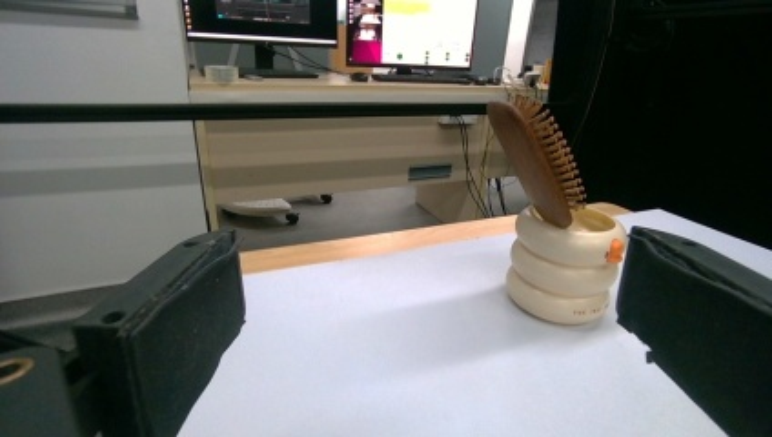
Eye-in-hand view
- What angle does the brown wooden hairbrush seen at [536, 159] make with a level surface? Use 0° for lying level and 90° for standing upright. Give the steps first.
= Ends: lower [569, 225]; upper [504, 94]
Axis, upper to lower (right, down, forward): (0.53, 0.79, 0.31)
Up: (0.06, -0.93, -0.36)
Result: 55 degrees.
